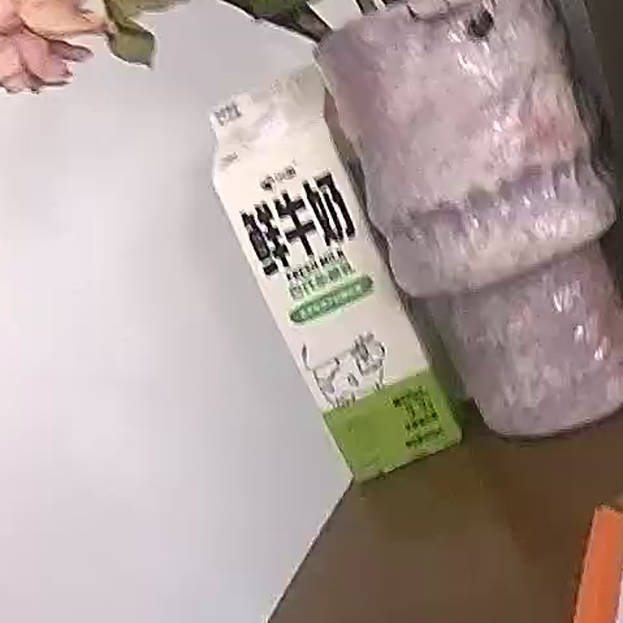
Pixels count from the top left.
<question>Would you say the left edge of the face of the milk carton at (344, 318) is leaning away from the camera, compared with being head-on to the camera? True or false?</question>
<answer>true</answer>
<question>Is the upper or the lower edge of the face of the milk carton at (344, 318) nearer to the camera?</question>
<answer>the upper edge</answer>
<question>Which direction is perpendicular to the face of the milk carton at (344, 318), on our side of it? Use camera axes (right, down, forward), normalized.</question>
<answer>[-0.20, 0.29, -0.94]</answer>
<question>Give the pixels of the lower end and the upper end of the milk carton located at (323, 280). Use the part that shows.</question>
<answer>(410, 465) and (246, 92)</answer>
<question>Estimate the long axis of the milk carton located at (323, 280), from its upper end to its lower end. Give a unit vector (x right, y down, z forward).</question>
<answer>[0.44, 0.88, 0.16]</answer>
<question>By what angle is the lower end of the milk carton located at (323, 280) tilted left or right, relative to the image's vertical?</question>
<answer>24 deg right</answer>
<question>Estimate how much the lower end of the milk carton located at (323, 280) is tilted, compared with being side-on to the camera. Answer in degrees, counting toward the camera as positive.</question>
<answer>-8</answer>
